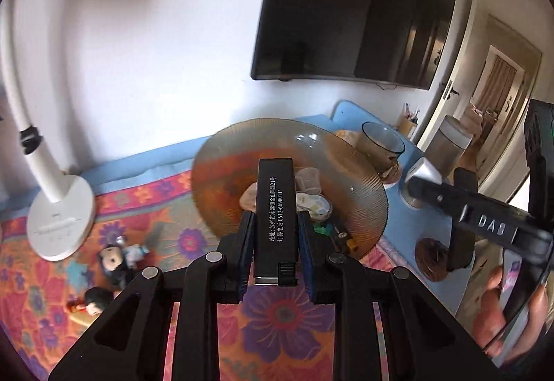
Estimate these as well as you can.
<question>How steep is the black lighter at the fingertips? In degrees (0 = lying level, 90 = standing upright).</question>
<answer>12 deg</answer>
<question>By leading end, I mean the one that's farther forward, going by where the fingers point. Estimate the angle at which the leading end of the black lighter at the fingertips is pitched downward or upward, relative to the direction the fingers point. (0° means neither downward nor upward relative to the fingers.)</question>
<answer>up by 36 deg</answer>
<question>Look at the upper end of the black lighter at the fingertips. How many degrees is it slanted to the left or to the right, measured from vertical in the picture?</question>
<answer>right by 1 deg</answer>
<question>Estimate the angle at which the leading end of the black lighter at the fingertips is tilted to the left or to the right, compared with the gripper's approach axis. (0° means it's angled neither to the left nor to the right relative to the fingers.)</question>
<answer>right by 2 deg</answer>
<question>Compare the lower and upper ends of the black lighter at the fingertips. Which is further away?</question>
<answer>upper</answer>
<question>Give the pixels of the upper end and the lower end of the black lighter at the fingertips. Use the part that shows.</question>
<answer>(277, 157) and (275, 286)</answer>
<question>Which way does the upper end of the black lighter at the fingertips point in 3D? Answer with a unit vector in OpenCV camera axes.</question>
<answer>(0.01, -0.86, 0.52)</answer>
